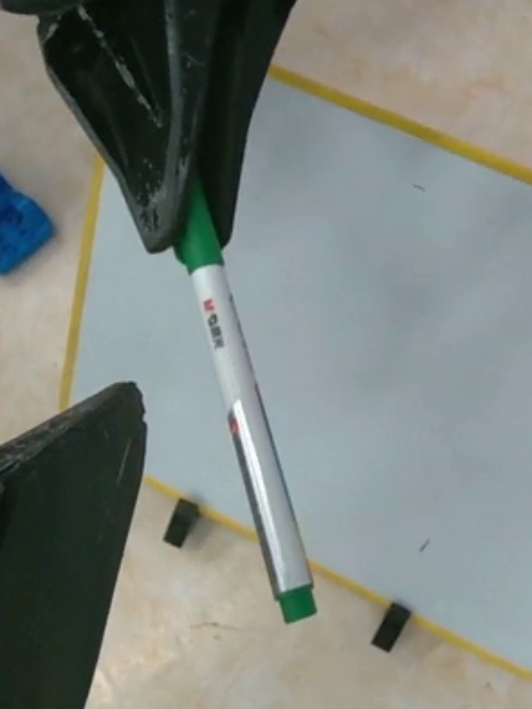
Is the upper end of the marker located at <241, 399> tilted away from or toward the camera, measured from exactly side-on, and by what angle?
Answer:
16 deg away from the camera
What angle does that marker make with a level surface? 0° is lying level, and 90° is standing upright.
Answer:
3 deg
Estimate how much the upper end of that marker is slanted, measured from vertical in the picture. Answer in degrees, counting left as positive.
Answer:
16
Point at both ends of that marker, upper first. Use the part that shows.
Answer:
<182, 188> and <304, 618>
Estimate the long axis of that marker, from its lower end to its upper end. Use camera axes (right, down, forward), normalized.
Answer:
[-0.28, -0.91, 0.30]
